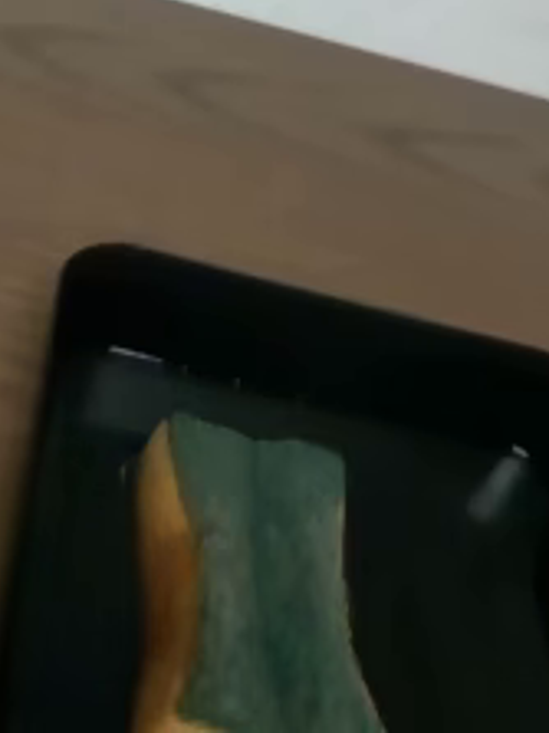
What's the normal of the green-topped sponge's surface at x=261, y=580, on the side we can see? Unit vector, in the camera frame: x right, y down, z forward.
[0.38, -0.69, -0.62]
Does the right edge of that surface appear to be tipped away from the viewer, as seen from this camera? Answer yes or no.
yes
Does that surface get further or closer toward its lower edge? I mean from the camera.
closer
